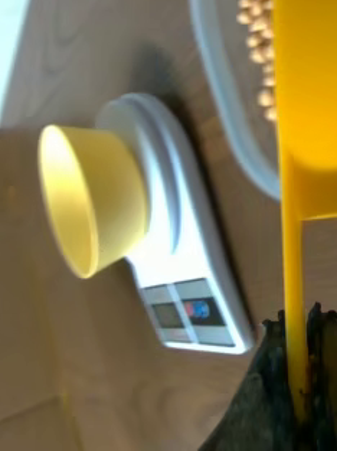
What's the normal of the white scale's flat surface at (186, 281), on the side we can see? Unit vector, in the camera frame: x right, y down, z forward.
(-0.85, 0.31, -0.41)
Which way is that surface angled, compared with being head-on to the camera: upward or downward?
Down
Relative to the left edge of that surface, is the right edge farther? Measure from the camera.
No
